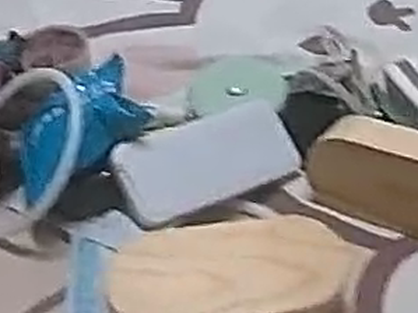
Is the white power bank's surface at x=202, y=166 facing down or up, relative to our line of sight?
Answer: Up.
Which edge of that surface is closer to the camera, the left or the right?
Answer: Left.
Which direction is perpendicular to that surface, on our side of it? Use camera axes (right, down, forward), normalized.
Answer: (0.33, -0.39, -0.86)
